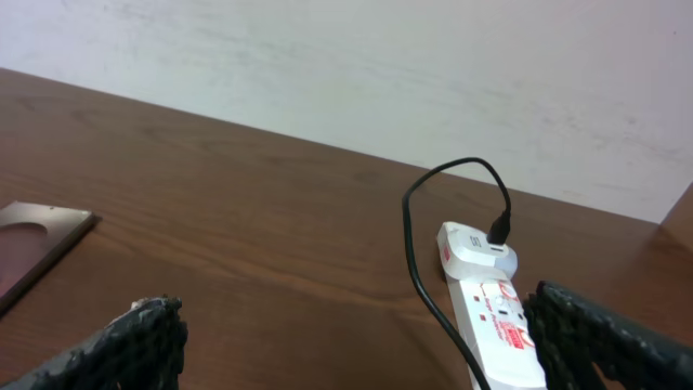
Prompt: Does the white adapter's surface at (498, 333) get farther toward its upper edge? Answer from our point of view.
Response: yes

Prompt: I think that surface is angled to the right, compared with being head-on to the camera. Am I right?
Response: yes

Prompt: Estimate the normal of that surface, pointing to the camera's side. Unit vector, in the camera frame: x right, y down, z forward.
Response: x=0.19, y=-0.85, z=-0.49

